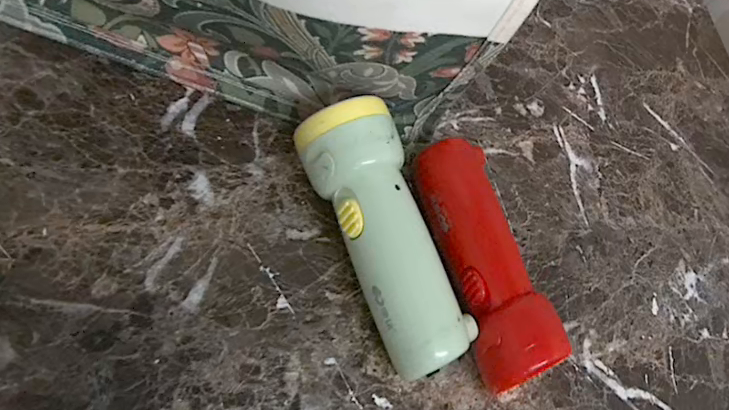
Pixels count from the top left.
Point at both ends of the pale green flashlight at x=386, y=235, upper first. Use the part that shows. x=335, y=103 and x=437, y=369
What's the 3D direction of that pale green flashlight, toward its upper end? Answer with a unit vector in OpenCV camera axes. x=-0.37, y=-0.92, z=0.15
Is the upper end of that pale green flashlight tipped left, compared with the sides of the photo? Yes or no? yes
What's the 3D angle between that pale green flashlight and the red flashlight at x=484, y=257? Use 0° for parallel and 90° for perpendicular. 13 degrees
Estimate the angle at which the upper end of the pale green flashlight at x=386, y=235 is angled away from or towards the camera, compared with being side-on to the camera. away by 6 degrees
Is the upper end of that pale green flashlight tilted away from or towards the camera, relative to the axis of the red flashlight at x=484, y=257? towards
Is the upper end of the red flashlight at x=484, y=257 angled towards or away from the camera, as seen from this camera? away
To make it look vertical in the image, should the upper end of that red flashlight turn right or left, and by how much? turn it right by 21 degrees
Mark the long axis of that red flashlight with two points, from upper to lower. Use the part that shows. x=440, y=141 and x=530, y=379
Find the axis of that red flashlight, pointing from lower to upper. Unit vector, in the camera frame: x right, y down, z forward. x=-0.30, y=-0.88, z=0.37
